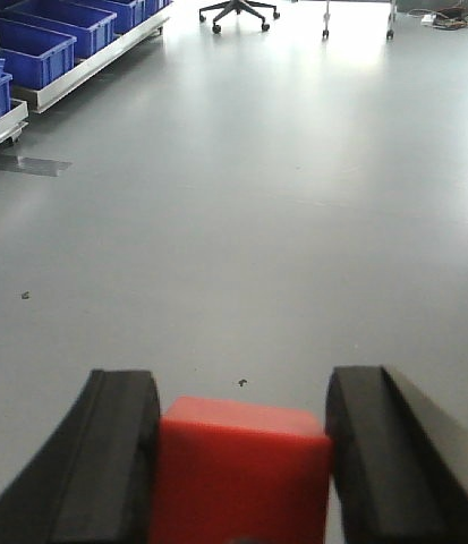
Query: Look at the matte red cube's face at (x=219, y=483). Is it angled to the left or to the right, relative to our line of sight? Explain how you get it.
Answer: Normal (right, down, forward): [-0.15, 0.12, -0.98]
Result: to the left
